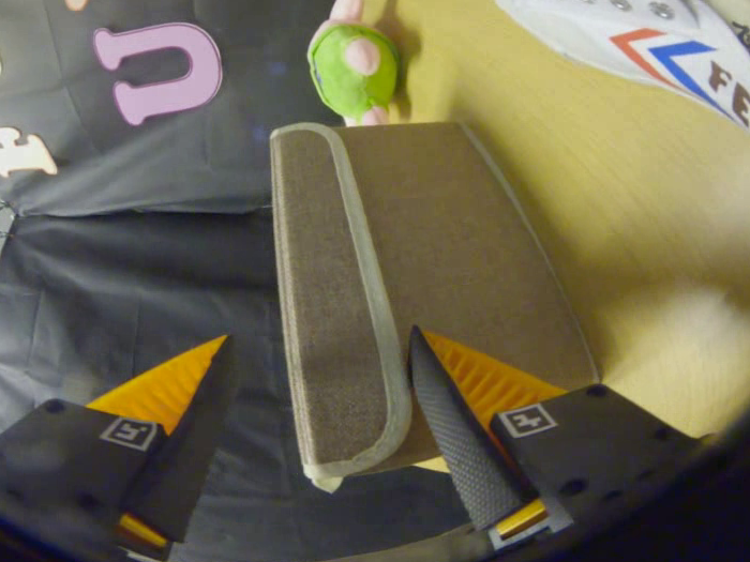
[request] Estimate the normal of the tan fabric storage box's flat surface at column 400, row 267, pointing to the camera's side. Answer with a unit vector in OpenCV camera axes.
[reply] [0.24, -0.43, -0.87]
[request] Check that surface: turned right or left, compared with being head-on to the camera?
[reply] right
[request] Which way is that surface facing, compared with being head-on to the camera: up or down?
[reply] up
